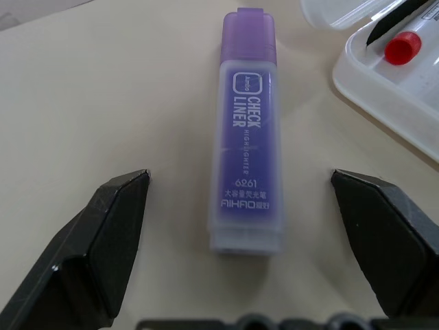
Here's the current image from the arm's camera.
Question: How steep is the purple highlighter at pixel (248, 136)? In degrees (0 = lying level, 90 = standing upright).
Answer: 2°

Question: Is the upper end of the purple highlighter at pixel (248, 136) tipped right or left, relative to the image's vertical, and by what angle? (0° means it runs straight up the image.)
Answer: 1° right

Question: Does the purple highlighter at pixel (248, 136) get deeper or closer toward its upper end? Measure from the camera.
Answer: Deeper

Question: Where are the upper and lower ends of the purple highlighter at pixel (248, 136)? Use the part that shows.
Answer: (251, 8) and (246, 253)

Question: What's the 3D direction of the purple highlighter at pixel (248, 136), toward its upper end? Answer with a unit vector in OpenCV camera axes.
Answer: [0.06, -0.90, 0.44]

